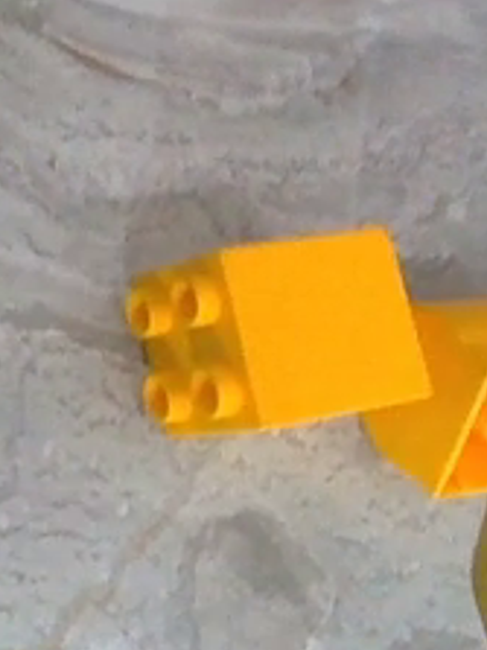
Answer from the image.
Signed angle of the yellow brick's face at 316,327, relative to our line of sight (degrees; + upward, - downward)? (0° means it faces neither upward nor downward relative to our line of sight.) 10
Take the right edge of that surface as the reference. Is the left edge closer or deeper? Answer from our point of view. Closer.
